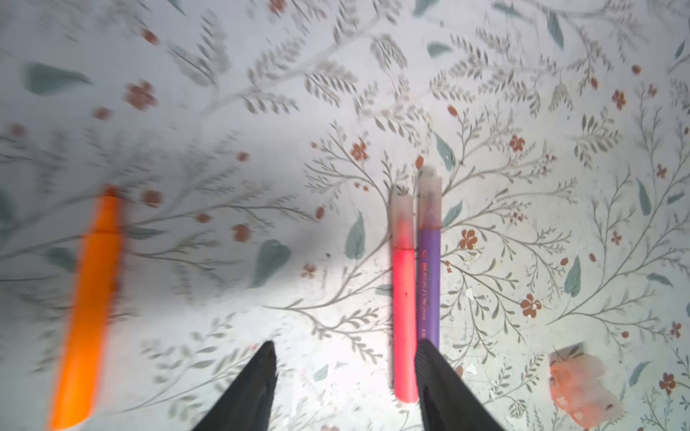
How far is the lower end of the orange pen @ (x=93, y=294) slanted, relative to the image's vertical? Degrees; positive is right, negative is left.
-11

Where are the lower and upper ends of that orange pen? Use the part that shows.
(x=68, y=427) and (x=113, y=186)

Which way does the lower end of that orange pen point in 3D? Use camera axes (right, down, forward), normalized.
x=-0.09, y=0.99, z=-0.11

